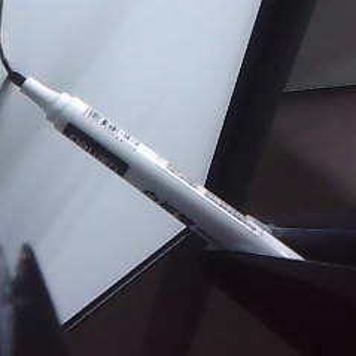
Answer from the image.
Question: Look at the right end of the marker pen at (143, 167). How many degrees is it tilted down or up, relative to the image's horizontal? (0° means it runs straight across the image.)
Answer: 35 deg down.

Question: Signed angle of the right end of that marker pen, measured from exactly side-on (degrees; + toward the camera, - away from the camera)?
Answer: 3

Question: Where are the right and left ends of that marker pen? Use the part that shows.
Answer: (293, 272) and (9, 74)

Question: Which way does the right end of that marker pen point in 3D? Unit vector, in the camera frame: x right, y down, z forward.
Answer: [0.83, 0.55, -0.01]

